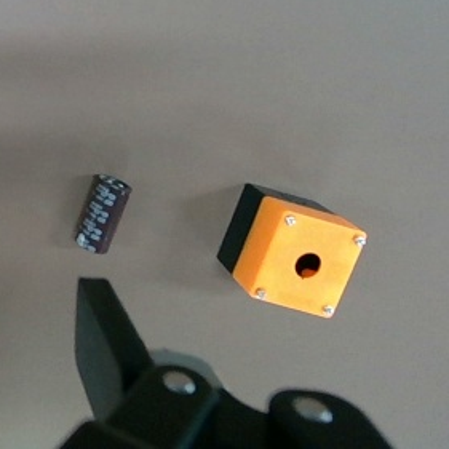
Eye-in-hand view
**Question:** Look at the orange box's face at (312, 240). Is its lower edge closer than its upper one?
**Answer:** no

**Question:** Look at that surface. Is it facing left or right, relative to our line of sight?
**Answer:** right

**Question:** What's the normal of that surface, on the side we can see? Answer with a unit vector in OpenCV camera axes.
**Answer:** [0.39, 0.38, -0.84]

